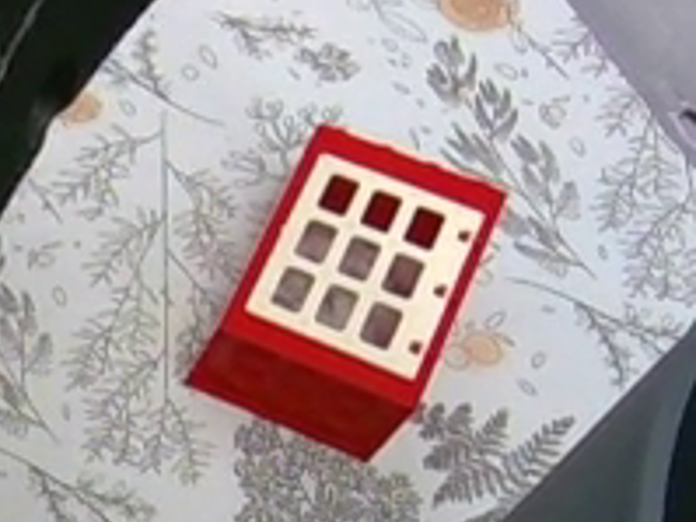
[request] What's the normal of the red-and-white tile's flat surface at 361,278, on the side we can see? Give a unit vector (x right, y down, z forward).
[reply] x=0.36, y=-0.61, z=-0.71
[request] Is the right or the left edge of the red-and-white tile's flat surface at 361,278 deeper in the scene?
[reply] Right.
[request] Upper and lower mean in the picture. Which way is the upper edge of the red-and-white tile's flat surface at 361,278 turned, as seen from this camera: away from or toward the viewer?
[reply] Away.
